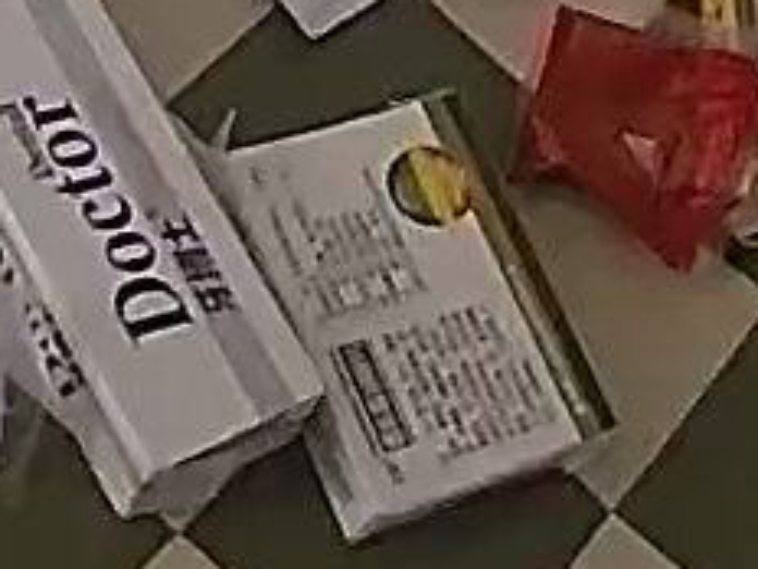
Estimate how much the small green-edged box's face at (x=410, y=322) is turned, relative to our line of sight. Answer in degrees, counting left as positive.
-20

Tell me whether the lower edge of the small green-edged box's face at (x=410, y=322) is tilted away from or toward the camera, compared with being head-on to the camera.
Toward.

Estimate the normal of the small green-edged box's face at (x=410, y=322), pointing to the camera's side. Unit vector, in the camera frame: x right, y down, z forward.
x=0.30, y=-0.40, z=-0.87

